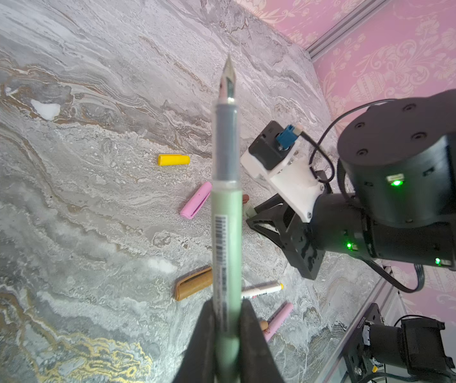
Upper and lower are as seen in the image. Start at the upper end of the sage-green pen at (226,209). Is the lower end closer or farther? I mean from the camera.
Farther.

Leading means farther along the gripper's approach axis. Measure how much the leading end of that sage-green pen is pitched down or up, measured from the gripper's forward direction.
Up by 70 degrees.

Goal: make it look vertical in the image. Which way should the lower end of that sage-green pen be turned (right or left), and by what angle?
Turn it left by 1 degree.

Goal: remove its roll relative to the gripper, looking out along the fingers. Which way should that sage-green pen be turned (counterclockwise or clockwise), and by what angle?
Turn it clockwise by 1 degree.

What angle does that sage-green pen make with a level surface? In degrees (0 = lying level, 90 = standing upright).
21 degrees.

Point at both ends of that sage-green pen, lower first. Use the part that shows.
(229,382) and (224,56)

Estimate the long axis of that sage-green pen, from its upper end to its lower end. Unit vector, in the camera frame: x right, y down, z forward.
[0.01, 0.99, 0.13]

